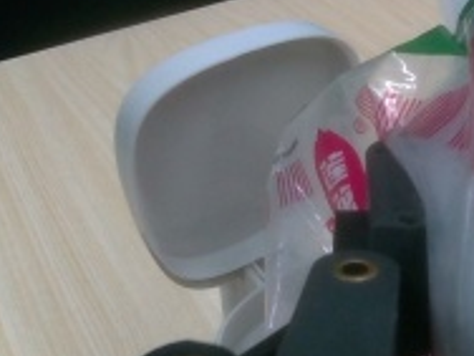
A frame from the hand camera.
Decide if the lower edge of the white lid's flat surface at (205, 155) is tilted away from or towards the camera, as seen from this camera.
Away
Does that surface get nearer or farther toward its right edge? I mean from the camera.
Farther
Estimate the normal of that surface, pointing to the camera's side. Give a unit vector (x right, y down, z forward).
(0.54, 0.53, -0.65)
